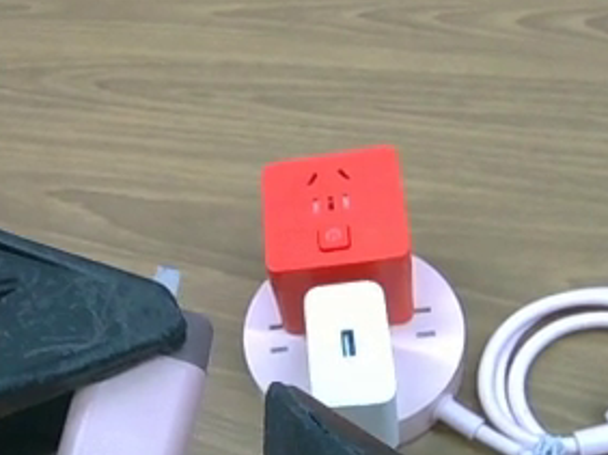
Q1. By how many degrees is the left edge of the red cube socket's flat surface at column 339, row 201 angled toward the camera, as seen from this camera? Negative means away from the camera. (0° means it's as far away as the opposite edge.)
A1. -8

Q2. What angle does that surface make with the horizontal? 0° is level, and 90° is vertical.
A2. 1°

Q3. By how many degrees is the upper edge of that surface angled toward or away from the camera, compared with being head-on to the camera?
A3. away by 36°

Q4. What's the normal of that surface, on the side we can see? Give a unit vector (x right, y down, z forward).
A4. x=-0.14, y=-0.56, z=-0.82

